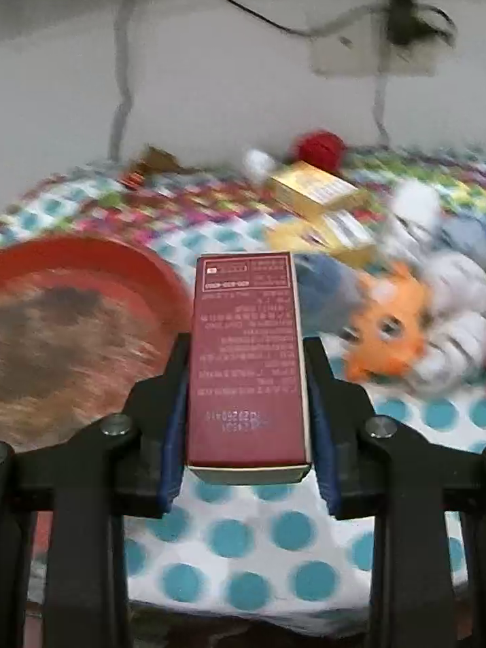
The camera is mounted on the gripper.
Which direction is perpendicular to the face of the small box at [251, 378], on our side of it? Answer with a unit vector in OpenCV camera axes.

(-0.07, -0.50, -0.86)

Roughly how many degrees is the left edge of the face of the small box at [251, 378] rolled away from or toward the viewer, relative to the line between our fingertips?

4 deg away.

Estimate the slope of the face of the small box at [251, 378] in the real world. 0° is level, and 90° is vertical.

14 deg.

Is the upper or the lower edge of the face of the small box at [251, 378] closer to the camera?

Lower.

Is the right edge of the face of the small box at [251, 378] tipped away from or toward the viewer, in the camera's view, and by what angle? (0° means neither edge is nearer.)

3 deg toward.

